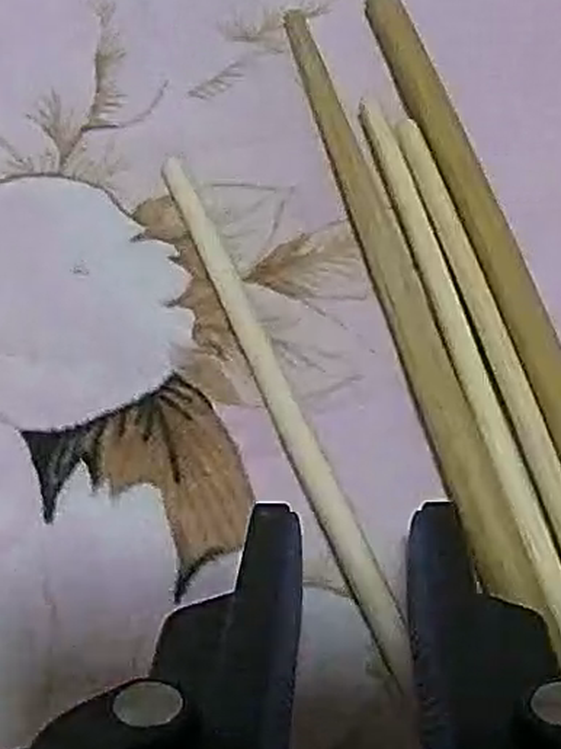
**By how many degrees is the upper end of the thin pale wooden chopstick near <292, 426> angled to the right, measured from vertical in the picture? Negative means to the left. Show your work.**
Ends: upper <171, 159>; lower <418, 688>
Result: -25

